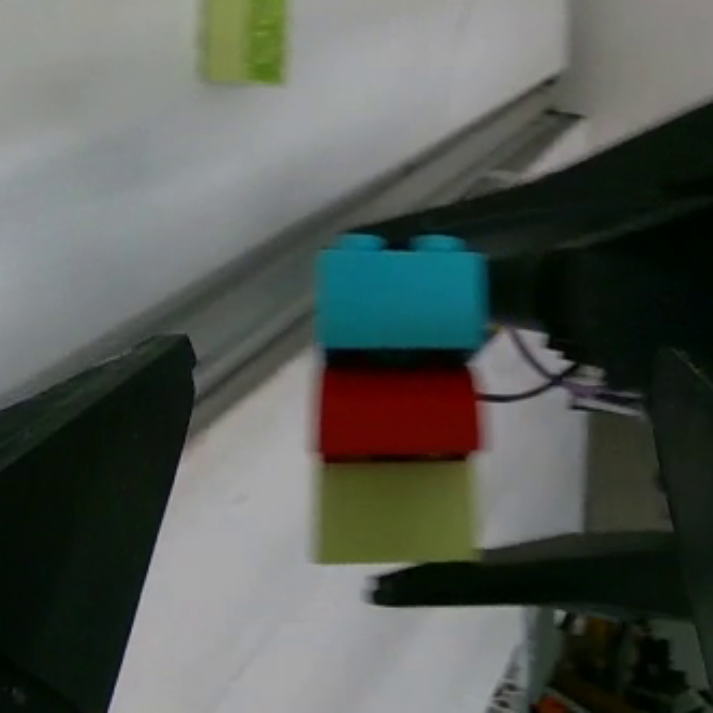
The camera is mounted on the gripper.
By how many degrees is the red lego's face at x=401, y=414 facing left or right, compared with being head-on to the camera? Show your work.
Normal (right, down, forward): [-0.05, -0.26, -0.96]
Result: 0 deg

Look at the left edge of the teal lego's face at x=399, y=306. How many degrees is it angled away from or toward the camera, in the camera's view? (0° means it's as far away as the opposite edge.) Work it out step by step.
Normal (right, down, forward): [-0.10, -0.05, -0.99]
Result: Away by 3 deg

